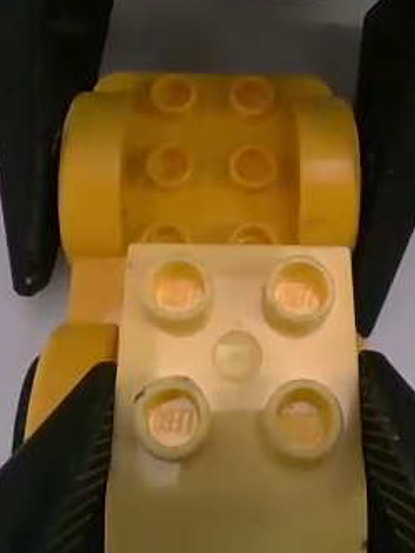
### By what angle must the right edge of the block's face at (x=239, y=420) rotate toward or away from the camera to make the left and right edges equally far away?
0 degrees

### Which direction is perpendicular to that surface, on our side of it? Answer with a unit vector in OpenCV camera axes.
[-0.04, -0.22, -0.97]

